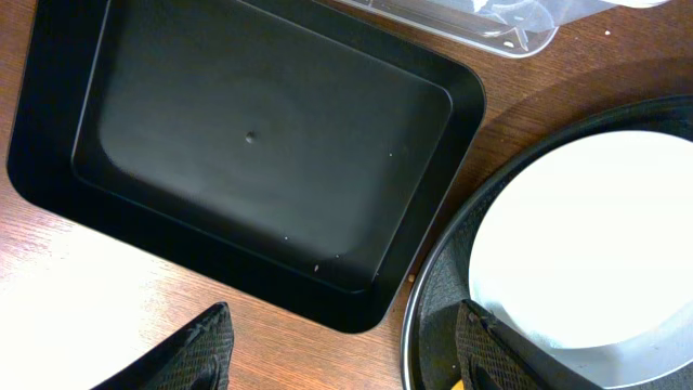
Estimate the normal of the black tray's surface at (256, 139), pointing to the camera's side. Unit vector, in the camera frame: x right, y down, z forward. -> (-0.06, 0.20, -0.98)
